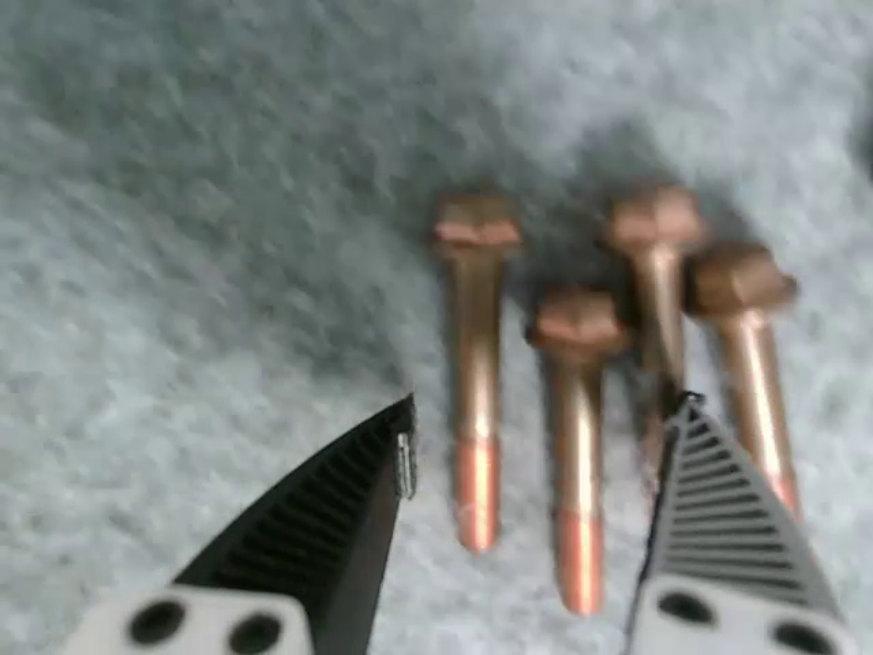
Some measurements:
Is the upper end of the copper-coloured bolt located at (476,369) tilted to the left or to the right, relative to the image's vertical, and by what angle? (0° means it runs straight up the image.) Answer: 0 degrees.
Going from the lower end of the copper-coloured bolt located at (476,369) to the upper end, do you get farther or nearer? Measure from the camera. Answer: Nearer.
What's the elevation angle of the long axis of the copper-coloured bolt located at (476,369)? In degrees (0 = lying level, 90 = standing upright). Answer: 0 degrees.
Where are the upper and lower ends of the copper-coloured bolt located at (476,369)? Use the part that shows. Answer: (476,194) and (477,552)
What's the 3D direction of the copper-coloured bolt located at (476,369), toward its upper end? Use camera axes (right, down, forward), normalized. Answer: [-0.02, -0.97, -0.25]
